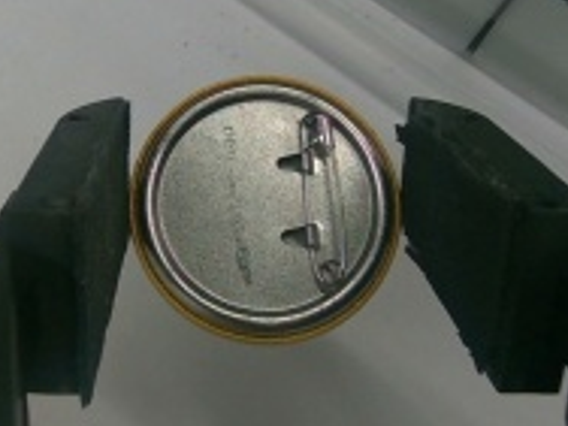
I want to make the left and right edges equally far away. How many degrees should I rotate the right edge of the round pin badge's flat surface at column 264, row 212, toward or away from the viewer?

turn it 2° toward the viewer

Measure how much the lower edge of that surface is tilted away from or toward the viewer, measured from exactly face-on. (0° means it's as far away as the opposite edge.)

7° toward

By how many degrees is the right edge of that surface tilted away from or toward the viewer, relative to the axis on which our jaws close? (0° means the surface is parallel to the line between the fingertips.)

3° toward

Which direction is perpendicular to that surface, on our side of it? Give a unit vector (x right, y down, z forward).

x=0.07, y=-0.13, z=-0.99

